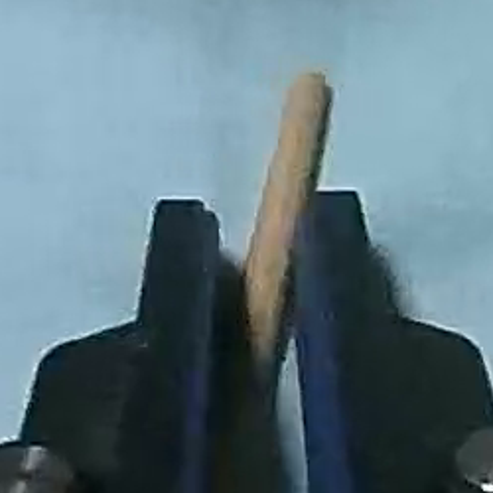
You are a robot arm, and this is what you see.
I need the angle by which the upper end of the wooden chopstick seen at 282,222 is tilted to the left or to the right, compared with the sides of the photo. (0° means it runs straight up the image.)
11 deg to the right
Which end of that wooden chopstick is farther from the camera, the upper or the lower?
the upper end
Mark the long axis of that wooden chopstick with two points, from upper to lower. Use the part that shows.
312,68 and 251,374
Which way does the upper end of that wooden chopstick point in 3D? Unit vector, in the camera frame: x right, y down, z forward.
[0.19, -0.92, 0.35]
